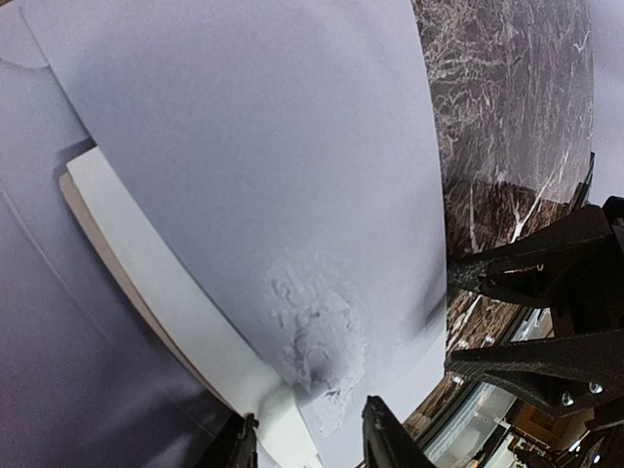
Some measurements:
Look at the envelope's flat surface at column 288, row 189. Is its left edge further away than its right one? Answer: no
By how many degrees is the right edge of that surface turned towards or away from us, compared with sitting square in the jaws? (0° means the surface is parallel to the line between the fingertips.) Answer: away from us by 37 degrees
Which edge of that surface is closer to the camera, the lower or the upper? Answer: the upper edge
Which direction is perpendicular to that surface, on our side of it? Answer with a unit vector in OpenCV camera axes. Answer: x=0.62, y=0.26, z=-0.74
